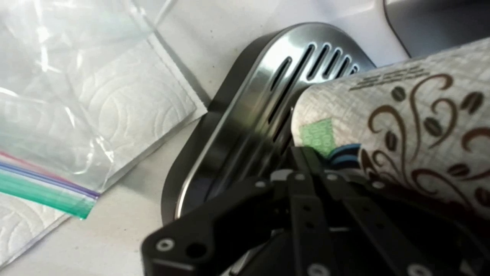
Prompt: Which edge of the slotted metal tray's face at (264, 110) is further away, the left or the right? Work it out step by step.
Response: Normal (right, down, forward): (0.46, 0.11, -0.88)
Result: Right

